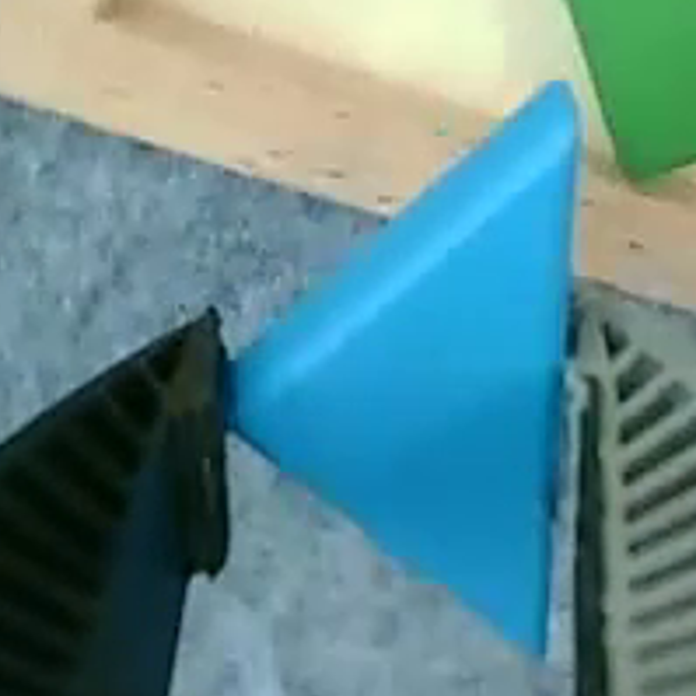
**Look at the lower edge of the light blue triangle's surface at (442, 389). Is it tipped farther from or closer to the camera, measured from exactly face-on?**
Farther.

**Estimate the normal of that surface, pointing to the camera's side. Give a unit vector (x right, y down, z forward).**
x=-0.01, y=0.59, z=-0.81

